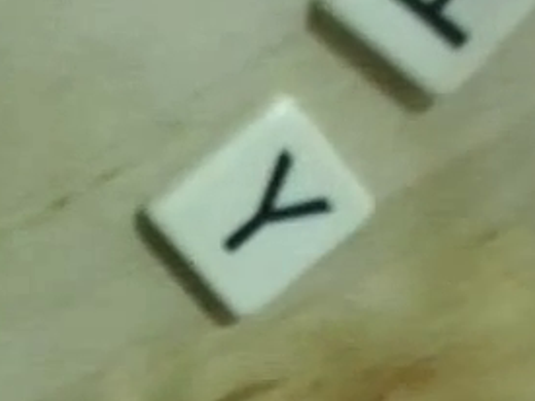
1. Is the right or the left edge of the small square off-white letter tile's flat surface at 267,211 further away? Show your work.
Normal (right, down, forward): x=0.41, y=0.29, z=-0.86
Result: right
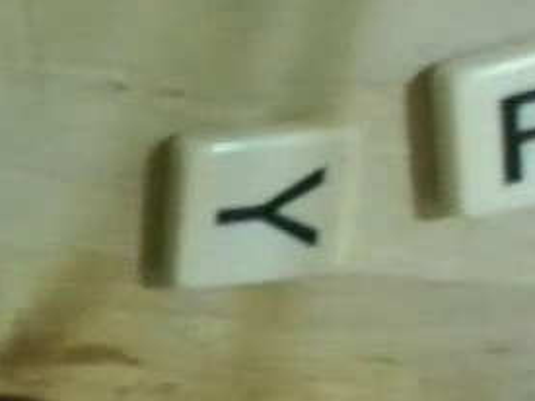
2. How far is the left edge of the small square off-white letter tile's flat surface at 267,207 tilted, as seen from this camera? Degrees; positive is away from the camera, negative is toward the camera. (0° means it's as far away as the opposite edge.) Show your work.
Normal (right, down, forward): x=0.42, y=0.40, z=-0.82
Result: -27
